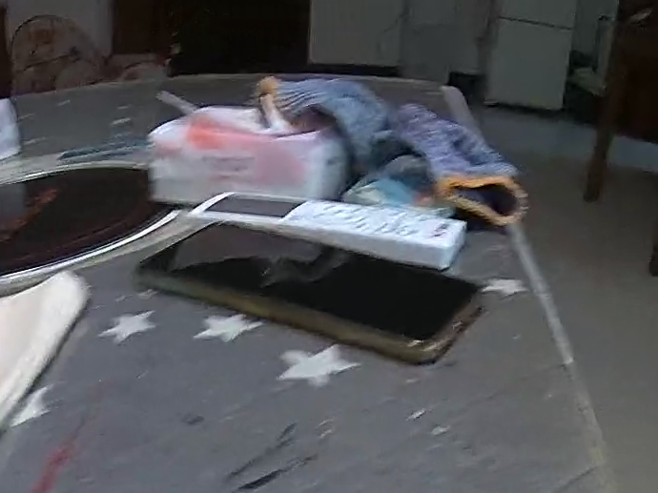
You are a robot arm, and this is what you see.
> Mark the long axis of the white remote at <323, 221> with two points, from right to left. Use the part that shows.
<462, 249> and <183, 202>
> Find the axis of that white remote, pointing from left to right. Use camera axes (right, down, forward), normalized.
(0.90, 0.18, -0.39)
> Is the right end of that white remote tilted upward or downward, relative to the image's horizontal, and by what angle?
downward by 9°
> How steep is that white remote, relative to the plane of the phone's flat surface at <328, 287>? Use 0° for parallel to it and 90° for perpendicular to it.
1°
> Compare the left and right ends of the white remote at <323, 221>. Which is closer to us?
the right end
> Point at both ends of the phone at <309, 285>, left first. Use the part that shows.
<144, 245> and <472, 335>
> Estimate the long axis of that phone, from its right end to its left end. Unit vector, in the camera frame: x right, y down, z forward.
(-0.86, -0.23, 0.46)
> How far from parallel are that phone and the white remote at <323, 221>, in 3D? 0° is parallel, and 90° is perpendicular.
5°
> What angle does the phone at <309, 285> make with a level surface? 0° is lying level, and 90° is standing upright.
1°
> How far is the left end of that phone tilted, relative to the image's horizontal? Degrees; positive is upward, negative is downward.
15
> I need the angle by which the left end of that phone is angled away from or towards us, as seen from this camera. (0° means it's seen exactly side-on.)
away from us by 30°
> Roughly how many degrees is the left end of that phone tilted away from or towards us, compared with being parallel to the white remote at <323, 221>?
away from us by 4°
